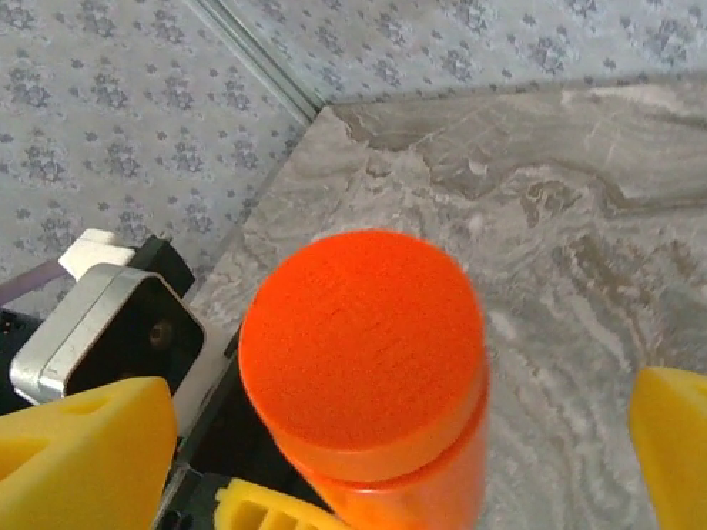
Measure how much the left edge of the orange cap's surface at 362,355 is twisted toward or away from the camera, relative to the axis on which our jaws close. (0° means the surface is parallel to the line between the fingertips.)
5° away from the camera.

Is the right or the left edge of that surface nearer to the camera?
The right edge.

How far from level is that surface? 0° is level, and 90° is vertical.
27°.

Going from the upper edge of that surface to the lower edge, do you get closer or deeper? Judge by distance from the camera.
Closer.

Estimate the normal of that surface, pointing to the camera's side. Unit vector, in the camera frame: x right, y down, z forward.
(-0.16, -0.57, -0.80)

